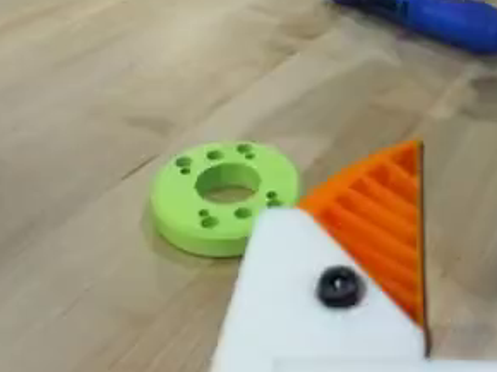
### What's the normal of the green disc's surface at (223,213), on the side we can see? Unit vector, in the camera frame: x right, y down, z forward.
[-0.06, -0.74, -0.67]

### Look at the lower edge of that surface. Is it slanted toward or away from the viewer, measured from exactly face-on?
Toward the viewer

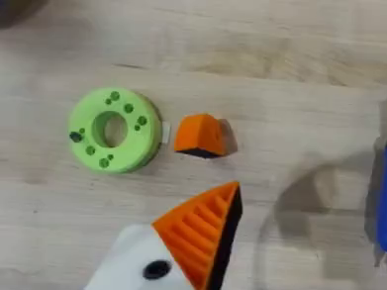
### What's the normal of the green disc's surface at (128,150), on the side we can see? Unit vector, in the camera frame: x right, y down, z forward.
[-0.35, -0.11, -0.93]

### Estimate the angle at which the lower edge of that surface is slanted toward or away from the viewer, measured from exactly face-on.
6 degrees toward the viewer

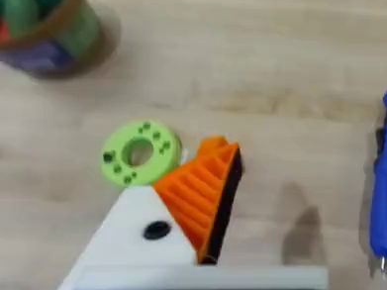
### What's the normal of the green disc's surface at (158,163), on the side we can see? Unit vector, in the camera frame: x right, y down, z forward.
[-0.30, -0.35, -0.88]

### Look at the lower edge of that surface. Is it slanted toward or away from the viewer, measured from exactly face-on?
Toward the viewer

